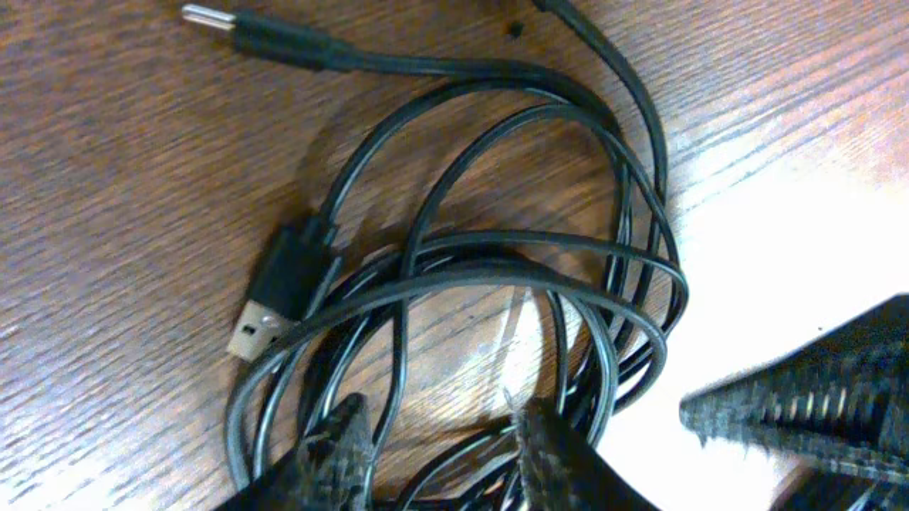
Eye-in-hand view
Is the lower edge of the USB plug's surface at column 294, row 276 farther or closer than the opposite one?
farther
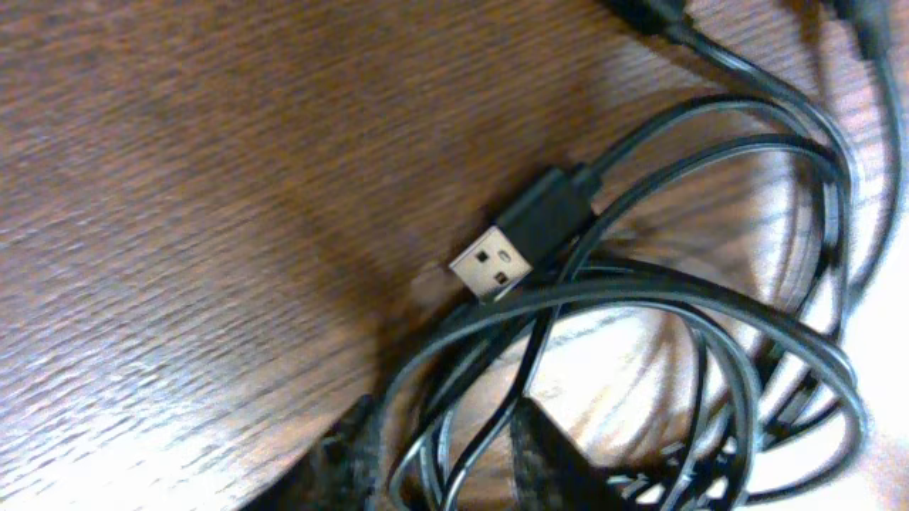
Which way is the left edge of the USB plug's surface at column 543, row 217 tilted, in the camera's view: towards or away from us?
towards
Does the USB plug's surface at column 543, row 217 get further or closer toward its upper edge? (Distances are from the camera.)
closer
